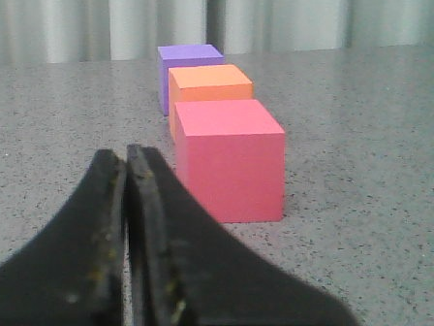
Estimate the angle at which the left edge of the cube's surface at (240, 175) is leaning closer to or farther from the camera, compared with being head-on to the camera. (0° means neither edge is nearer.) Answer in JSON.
{"direction": "closer", "degrees": 12}
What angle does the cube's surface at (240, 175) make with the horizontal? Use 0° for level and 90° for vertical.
89 degrees.
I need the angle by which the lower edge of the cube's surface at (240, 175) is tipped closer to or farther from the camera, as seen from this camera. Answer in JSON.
{"direction": "farther", "degrees": 29}
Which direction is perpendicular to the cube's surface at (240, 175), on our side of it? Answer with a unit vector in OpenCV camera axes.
[0.15, 0.46, -0.87]
